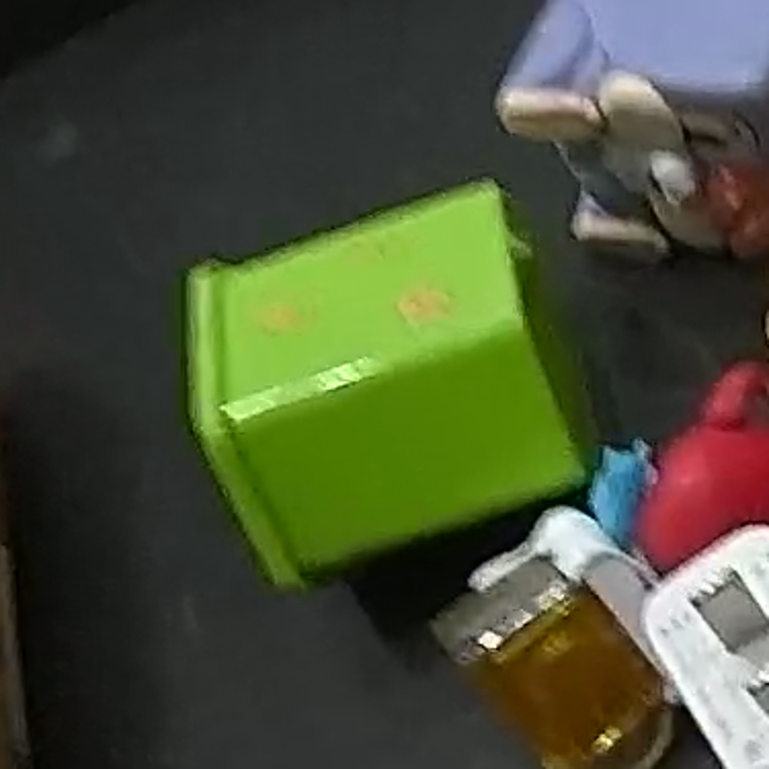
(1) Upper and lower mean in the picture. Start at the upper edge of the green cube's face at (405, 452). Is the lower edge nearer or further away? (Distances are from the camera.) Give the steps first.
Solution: Normal (right, down, forward): (-0.02, 0.42, -0.91)
Result: further away
